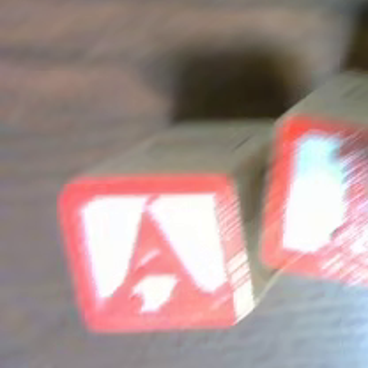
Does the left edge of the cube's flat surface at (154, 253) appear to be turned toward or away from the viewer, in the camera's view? Away.
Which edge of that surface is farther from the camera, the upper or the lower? Lower.
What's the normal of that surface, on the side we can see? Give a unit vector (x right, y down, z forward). [-0.51, 0.40, -0.77]
